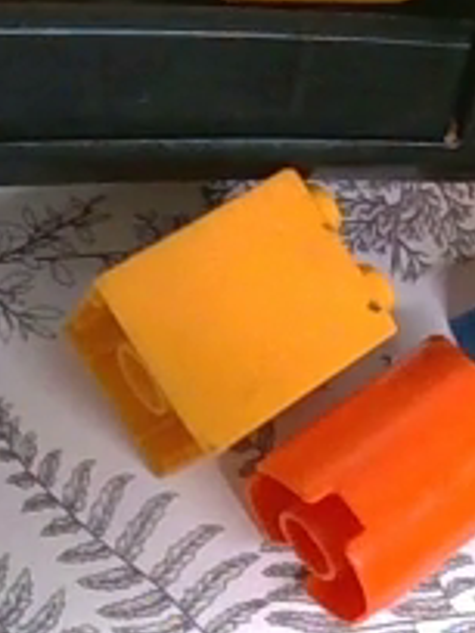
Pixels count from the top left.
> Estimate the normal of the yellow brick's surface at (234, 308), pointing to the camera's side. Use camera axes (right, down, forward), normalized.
x=0.28, y=-0.23, z=-0.93
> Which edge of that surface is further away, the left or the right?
right
